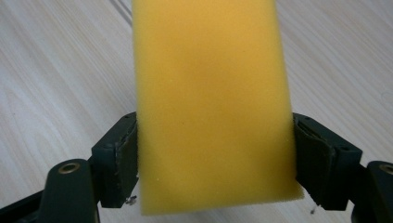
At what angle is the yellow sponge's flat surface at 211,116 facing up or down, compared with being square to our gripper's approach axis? 23 degrees up.
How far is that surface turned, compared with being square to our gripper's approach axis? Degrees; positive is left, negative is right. 0
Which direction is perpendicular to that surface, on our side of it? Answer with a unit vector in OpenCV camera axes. x=0.01, y=-0.09, z=-1.00
